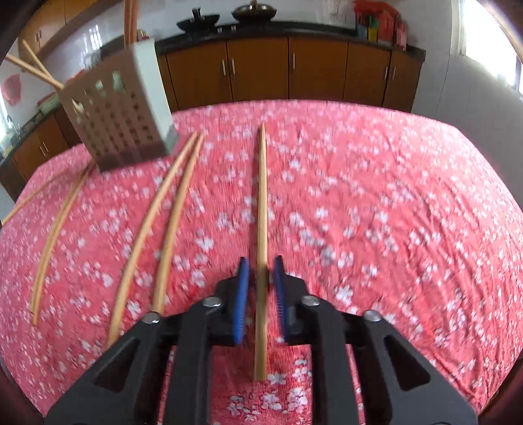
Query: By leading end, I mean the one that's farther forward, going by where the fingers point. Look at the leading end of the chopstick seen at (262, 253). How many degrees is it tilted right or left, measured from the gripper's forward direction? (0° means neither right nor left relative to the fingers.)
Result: 1° right.
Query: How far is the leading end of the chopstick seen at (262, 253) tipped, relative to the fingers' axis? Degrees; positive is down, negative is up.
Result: -36
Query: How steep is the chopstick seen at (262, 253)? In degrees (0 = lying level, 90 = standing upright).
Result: 0°.
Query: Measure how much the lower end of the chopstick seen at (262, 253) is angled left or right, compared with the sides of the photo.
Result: 1° left.
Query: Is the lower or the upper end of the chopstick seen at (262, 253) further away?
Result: Upper.
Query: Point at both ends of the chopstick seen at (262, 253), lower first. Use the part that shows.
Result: (260, 380) and (263, 123)
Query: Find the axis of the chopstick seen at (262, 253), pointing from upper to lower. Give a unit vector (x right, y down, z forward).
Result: [-0.01, 0.78, -0.63]
